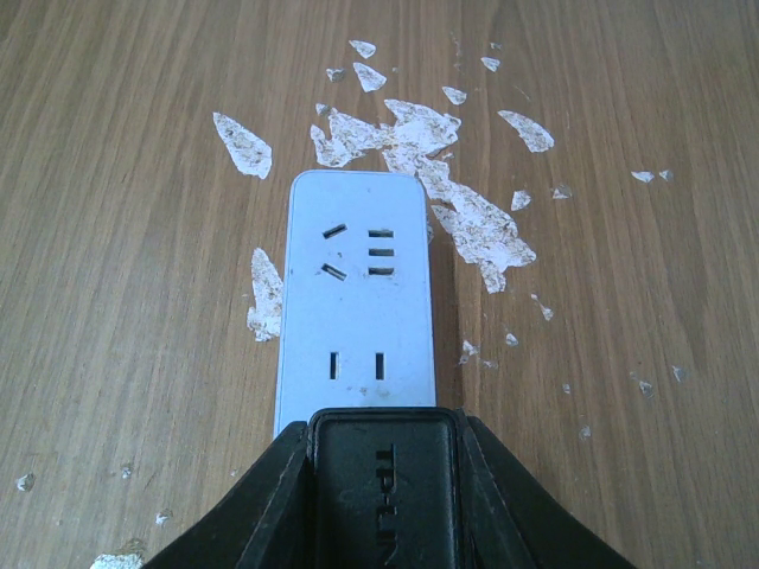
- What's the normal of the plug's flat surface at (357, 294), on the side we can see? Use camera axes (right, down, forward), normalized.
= x=0.08, y=-0.37, z=-0.93
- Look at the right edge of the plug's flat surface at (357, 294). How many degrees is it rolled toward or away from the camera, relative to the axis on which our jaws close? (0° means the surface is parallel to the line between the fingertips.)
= Away from the camera by 5°
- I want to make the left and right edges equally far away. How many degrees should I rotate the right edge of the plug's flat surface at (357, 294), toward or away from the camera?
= Turn it toward the camera by 2°
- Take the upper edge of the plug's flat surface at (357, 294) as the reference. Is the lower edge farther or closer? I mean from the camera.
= Closer
